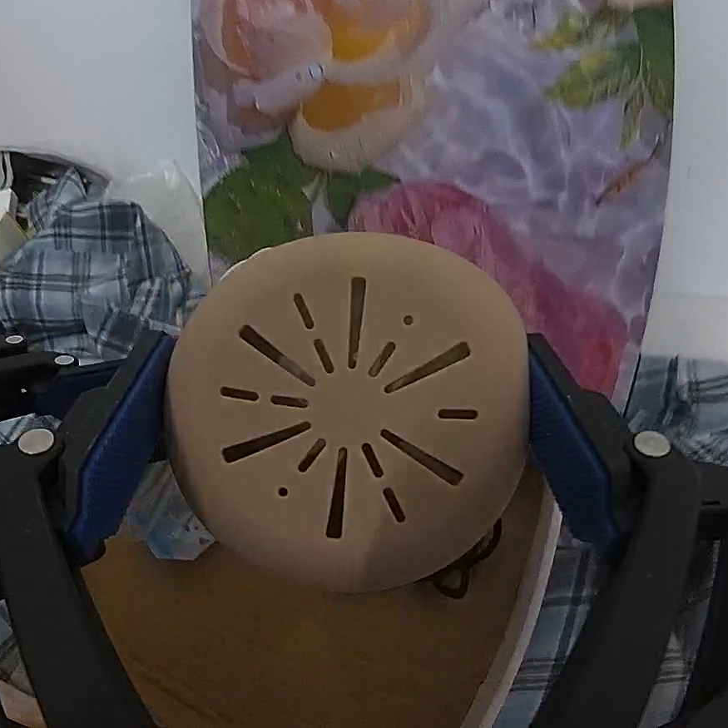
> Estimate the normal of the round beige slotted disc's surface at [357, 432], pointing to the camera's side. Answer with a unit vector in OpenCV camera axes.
x=-0.07, y=-0.09, z=-0.99
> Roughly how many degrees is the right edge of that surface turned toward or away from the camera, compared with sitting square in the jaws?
7 deg toward the camera
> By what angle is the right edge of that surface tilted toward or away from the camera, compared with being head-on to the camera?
5 deg toward the camera
